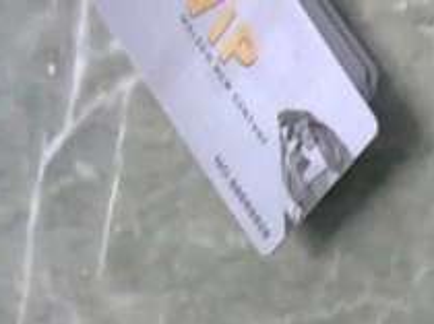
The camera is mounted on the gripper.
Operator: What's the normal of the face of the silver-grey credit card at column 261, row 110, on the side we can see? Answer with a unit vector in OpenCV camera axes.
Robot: x=-0.79, y=-0.02, z=-0.62
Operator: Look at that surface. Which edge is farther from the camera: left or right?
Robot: Left
